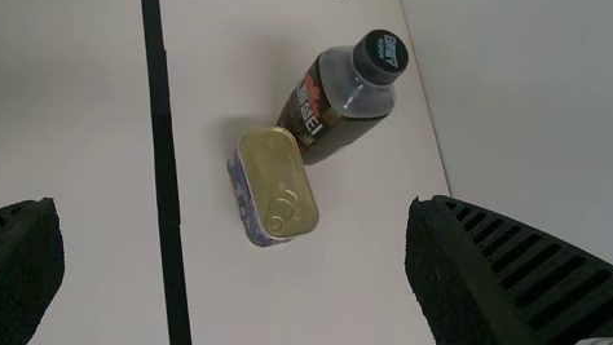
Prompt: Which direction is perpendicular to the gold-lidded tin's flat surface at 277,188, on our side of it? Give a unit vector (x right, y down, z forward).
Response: x=0.32, y=-0.32, z=-0.89

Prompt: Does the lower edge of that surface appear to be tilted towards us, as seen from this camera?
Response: yes

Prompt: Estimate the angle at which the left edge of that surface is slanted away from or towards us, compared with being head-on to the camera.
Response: 17° towards us

